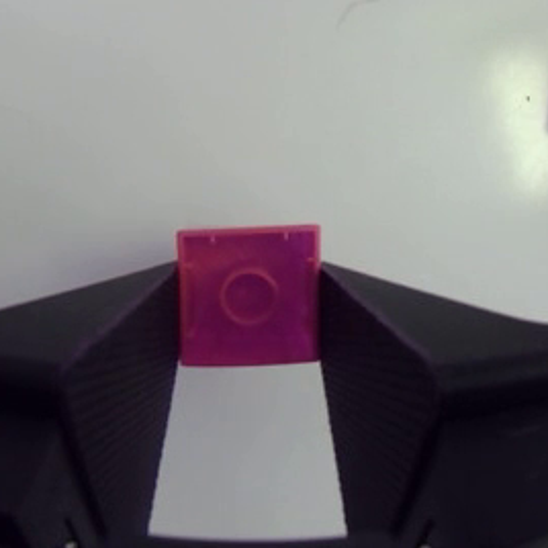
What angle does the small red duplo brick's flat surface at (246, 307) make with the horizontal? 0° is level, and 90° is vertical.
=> 5°
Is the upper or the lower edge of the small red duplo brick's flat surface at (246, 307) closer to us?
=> upper
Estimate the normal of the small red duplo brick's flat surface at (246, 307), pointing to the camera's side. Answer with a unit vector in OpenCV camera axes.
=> [0.05, 0.20, -0.98]
